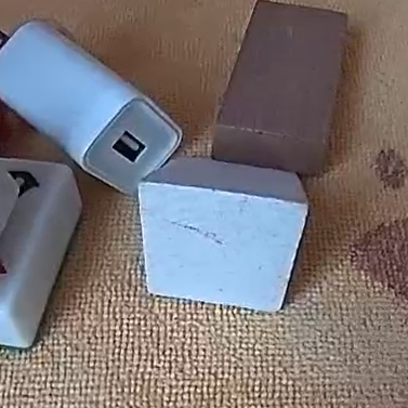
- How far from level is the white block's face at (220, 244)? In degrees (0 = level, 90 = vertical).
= 89°.
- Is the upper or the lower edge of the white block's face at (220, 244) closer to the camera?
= Upper.
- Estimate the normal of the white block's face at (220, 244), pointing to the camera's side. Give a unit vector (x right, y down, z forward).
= (-0.16, 0.77, -0.61)
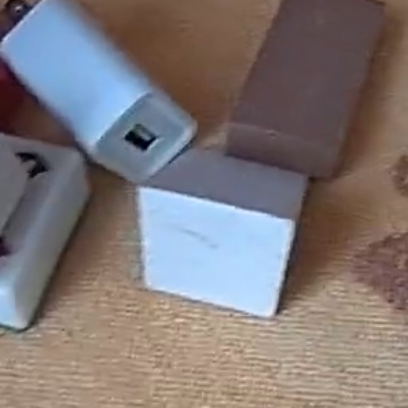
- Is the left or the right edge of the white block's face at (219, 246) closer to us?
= Right.
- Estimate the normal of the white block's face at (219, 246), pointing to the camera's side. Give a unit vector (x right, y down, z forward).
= (-0.26, 0.79, -0.55)
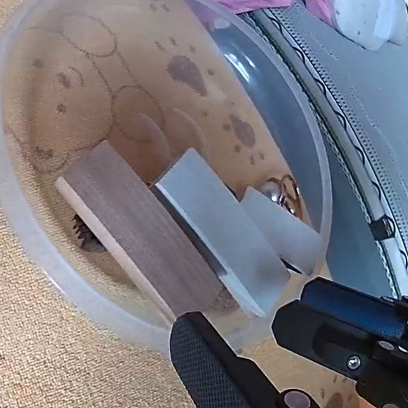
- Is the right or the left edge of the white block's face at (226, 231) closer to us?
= Left.
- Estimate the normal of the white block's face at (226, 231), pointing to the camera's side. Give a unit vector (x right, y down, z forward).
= (0.55, -0.24, -0.80)
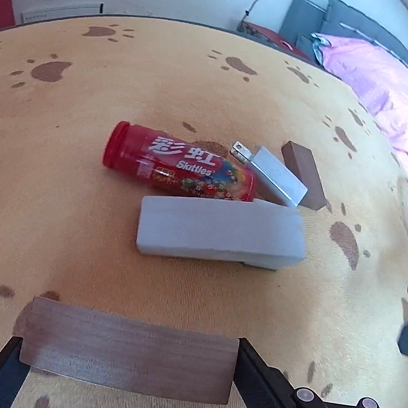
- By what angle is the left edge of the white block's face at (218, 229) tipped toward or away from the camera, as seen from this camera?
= Toward by 6°.
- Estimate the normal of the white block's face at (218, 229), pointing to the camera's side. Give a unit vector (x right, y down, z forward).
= (0.04, -0.46, -0.89)
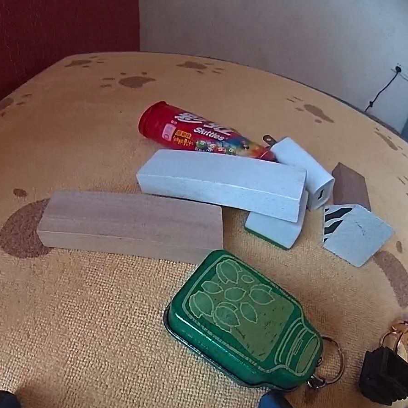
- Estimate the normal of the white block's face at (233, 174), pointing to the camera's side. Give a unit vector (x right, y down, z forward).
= (-0.14, -0.75, -0.65)
